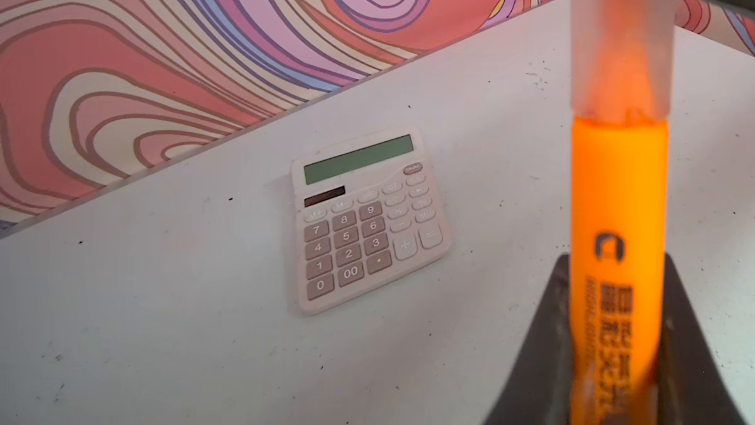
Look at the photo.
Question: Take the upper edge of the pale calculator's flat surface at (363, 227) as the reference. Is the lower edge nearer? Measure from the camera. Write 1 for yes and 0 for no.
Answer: 1

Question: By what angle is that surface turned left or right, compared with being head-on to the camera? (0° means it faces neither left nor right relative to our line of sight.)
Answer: 15° left.

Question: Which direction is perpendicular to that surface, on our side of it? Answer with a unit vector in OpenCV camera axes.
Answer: [-0.20, -0.56, -0.80]

